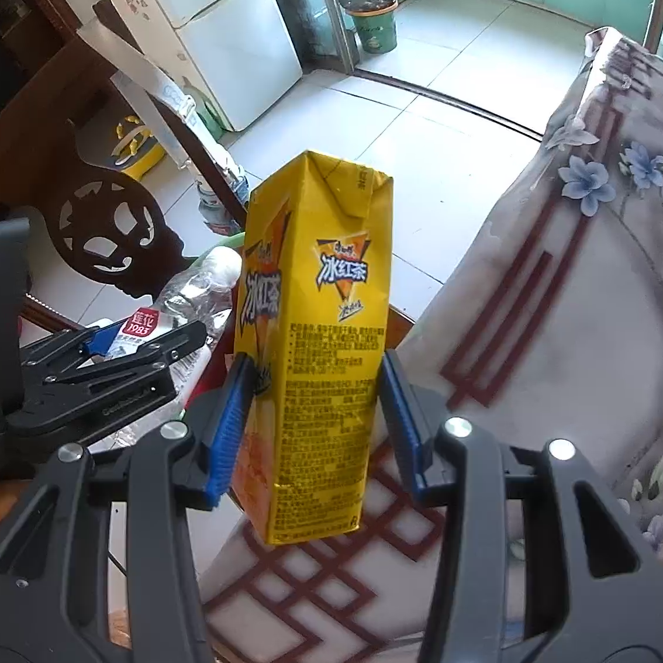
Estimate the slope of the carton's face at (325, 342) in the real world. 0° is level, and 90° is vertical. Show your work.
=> Normal (right, down, forward): (0.42, 0.08, -0.91)
Up: (-0.24, -0.29, -0.93)
Result: 44°
